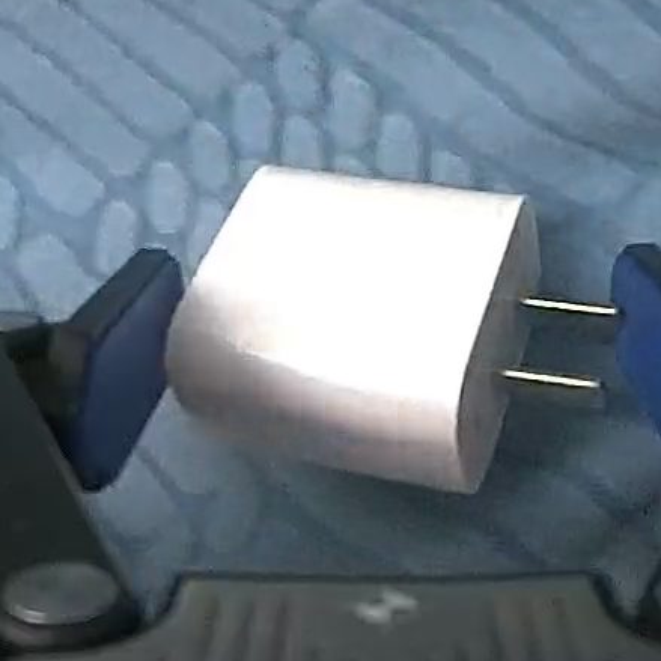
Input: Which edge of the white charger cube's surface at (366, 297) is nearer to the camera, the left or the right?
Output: the right edge
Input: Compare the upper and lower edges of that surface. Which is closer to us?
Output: the lower edge
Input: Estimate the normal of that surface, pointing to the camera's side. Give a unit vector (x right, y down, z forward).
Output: [-0.17, -0.54, -0.82]
